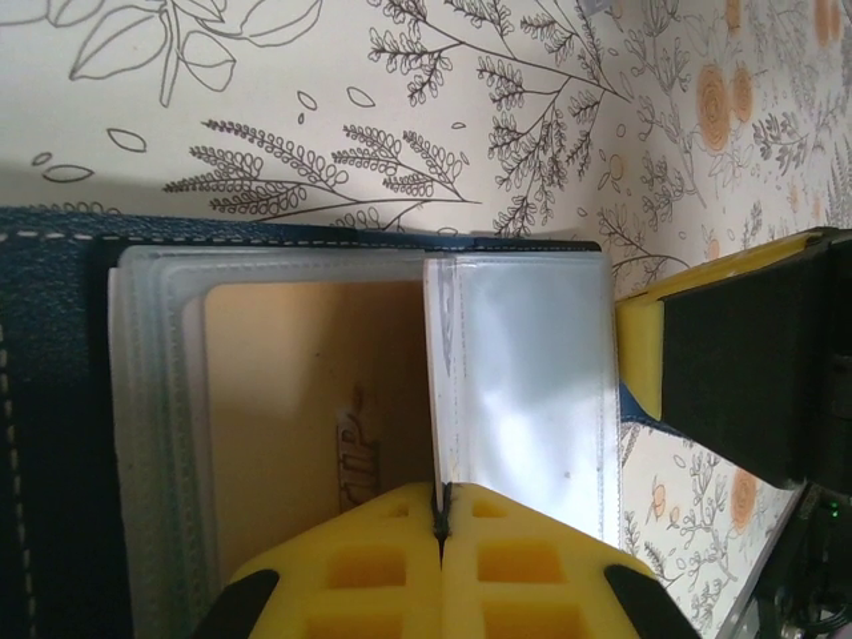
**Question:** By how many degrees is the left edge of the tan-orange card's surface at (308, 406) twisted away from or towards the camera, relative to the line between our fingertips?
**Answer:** Towards the camera by 47°

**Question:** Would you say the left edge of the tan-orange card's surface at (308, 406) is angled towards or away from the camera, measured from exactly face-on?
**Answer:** Towards the camera

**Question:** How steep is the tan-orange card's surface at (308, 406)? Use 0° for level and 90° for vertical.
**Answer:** 5°

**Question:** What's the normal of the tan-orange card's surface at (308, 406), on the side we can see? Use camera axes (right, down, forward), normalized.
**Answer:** [0.71, -0.01, -0.70]

